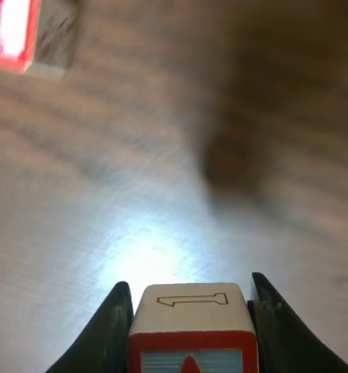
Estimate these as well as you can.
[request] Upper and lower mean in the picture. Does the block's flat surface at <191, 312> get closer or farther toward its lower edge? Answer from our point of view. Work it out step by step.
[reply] Normal (right, down, forward): x=-0.02, y=-0.99, z=-0.13
Result: closer
